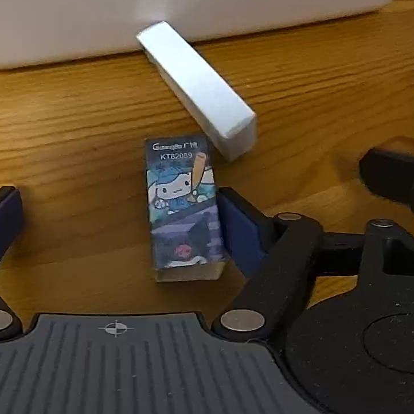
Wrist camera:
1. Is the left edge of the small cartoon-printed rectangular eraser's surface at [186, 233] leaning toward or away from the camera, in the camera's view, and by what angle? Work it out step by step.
Normal (right, down, forward): [0.09, -0.35, -0.93]
Result: 3° toward the camera
